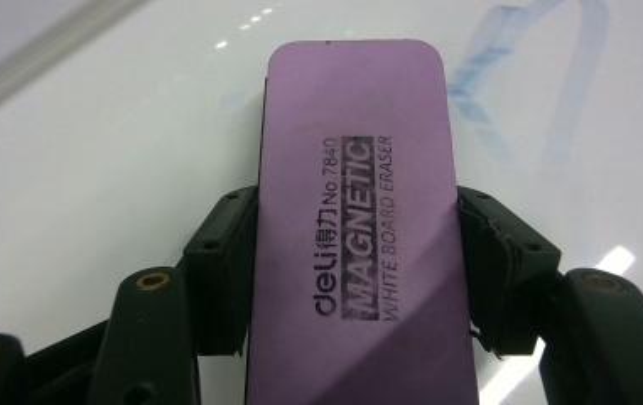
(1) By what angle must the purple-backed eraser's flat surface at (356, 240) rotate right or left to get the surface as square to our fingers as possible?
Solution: Turn it 3 degrees right.
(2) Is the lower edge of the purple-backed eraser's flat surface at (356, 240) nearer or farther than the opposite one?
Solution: Nearer.
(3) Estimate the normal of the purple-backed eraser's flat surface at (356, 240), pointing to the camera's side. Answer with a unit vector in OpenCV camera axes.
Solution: [-0.04, -0.29, -0.96]
